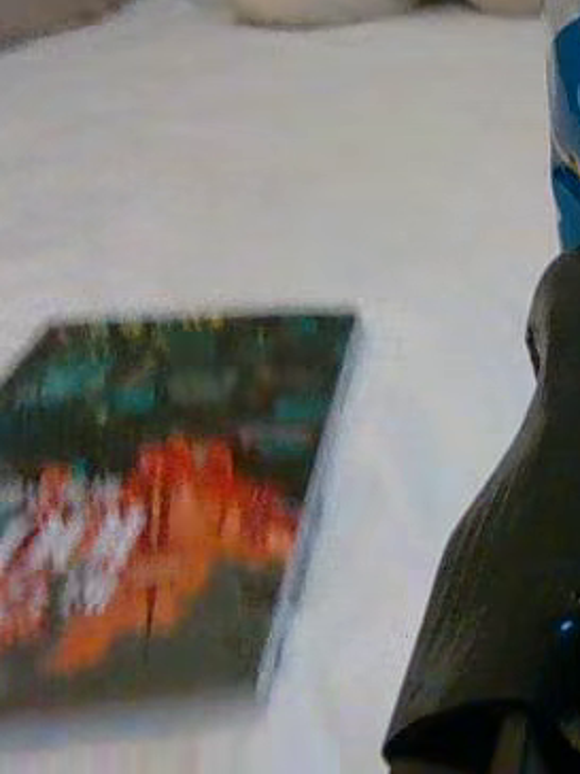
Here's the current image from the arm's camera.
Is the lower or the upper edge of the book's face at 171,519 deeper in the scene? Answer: the upper edge
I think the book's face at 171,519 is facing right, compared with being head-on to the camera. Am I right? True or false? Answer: false
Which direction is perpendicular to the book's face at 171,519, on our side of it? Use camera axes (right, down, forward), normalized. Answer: [-0.19, -0.78, -0.60]
